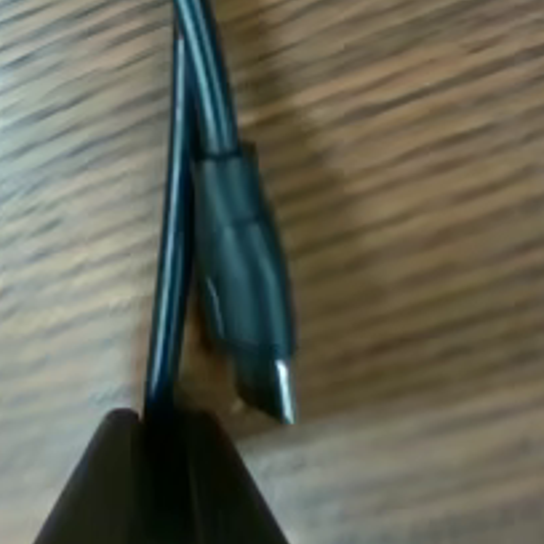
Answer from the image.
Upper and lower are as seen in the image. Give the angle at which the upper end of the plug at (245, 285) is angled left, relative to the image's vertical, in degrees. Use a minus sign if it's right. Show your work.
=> Ends: upper (220, 152); lower (272, 425)
Result: 11
